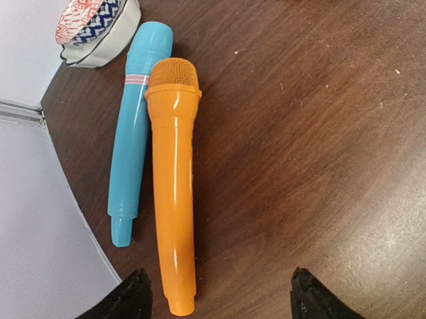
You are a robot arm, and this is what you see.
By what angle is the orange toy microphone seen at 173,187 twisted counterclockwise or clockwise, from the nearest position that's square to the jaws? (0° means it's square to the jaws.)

1 degree counterclockwise.

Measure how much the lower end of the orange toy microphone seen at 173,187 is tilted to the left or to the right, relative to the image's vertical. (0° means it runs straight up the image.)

2 degrees to the right.

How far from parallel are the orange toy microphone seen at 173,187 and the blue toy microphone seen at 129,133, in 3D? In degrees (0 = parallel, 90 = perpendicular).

10 degrees.

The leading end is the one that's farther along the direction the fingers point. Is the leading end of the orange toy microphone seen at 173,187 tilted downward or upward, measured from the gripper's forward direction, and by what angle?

67 degrees upward.

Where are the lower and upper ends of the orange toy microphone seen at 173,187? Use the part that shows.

183,315 and 174,58

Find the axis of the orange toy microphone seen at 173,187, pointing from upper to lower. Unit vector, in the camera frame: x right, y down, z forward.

(0.02, 1.00, 0.00)

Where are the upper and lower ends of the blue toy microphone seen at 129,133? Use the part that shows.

151,21 and 123,247

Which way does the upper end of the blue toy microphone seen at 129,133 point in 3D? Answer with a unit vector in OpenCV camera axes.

(0.14, -0.99, -0.09)

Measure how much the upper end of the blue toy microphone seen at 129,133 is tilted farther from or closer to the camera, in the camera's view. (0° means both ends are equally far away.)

1 degree closer to the camera.

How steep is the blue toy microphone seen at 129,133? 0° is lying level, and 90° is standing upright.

6 degrees.

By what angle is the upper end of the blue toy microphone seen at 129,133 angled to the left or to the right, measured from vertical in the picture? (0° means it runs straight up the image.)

7 degrees to the right.

